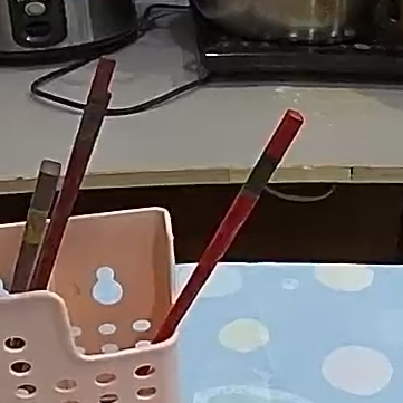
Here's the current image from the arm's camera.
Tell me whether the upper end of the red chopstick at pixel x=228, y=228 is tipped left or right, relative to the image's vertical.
Right.
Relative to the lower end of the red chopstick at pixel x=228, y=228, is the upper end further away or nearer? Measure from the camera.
Nearer.
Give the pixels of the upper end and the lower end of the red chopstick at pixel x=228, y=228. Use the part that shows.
x=297, y=111 and x=157, y=345
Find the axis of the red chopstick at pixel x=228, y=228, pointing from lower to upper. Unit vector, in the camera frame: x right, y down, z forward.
[0.46, -0.81, -0.37]
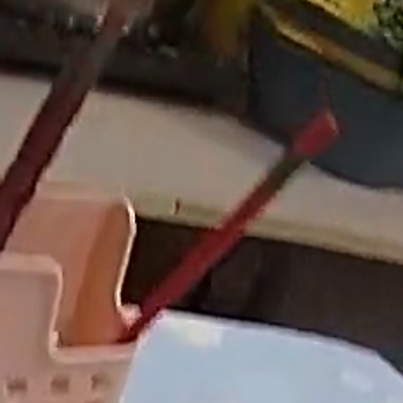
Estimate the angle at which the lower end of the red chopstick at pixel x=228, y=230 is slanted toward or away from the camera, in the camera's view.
Away by 5°.
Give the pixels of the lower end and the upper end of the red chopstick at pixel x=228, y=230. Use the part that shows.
x=120, y=344 and x=333, y=115
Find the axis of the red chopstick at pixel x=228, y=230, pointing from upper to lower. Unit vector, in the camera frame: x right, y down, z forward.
[-0.68, 0.73, 0.08]
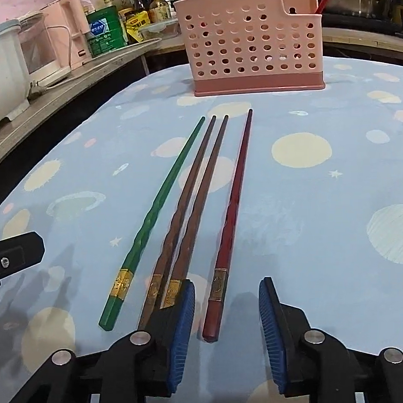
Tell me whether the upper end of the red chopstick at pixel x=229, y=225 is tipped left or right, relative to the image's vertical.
Right.
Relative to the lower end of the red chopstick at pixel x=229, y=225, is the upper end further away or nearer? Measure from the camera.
Further away.
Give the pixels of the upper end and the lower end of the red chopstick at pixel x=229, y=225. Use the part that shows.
x=250, y=109 and x=208, y=342
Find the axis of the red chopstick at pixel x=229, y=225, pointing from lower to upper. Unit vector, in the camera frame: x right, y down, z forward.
[0.21, -0.69, 0.69]
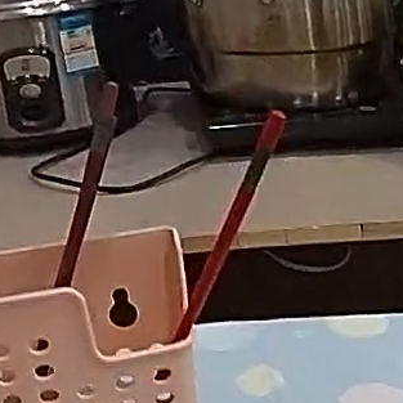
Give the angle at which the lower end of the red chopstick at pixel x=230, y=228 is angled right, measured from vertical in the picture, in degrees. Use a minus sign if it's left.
-24
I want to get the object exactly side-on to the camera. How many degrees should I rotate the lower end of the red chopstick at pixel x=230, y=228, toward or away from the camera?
Turn it toward the camera by 16°.
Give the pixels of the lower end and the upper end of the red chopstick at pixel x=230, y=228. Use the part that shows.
x=176, y=344 and x=280, y=110
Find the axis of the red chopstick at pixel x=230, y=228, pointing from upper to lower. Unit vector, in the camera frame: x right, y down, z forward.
[-0.39, 0.89, 0.25]
